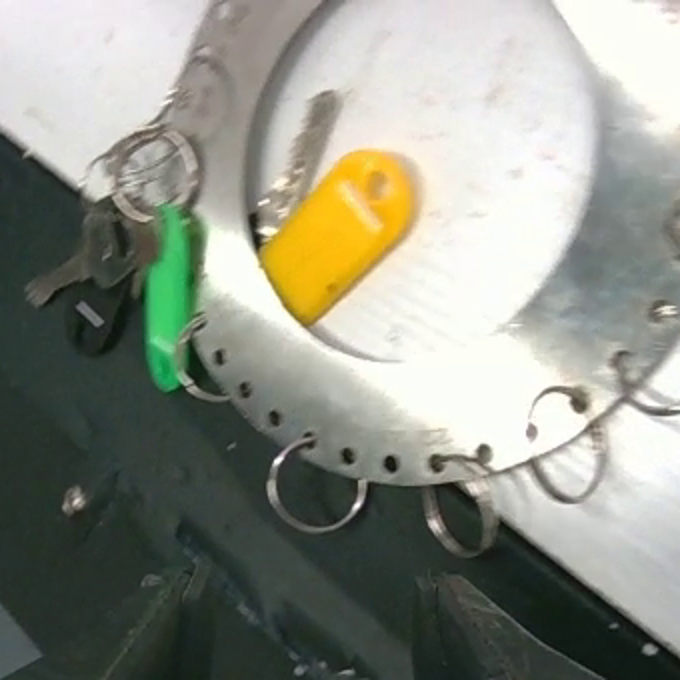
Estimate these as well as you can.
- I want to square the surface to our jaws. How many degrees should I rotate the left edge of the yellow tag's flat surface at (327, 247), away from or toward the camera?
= turn it toward the camera by 33°
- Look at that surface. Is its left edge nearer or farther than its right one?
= farther
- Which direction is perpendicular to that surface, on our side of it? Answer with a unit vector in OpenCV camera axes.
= [-0.53, 0.07, -0.85]
